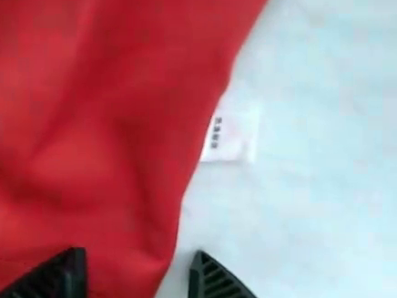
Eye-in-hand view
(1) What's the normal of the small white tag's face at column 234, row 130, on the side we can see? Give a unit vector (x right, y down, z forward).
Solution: [0.06, 0.20, -0.98]
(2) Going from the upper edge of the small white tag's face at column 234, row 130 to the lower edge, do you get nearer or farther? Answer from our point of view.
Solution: farther
